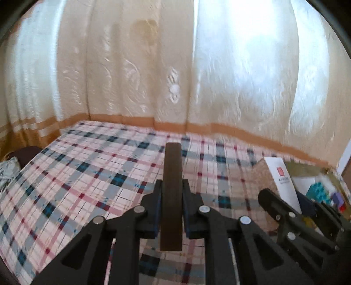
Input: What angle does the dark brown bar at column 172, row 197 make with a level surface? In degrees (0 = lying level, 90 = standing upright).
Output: 20 deg
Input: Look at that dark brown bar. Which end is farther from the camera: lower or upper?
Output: Upper
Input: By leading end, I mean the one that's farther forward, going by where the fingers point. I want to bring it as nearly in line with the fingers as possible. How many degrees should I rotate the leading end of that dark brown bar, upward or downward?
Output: Turn it down by 39 deg
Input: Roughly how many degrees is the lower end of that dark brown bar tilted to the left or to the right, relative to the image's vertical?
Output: Left by 2 deg
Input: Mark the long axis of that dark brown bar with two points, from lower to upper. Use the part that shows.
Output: column 169, row 251 and column 174, row 142
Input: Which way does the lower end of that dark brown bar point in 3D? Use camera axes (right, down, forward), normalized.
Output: x=-0.02, y=0.78, z=-0.62
